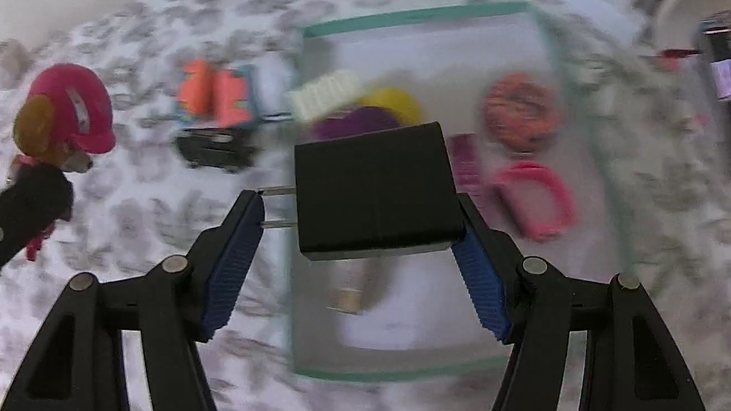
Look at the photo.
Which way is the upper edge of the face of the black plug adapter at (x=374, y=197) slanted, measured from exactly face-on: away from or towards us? away
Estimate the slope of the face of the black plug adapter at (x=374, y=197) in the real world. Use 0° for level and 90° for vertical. 4 degrees
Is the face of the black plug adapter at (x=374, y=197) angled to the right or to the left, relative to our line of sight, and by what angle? left by 5 degrees
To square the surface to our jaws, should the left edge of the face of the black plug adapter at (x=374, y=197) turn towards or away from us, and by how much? turn it towards us by 9 degrees
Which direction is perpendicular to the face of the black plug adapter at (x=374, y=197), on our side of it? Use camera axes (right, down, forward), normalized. x=-0.11, y=-0.25, z=-0.96
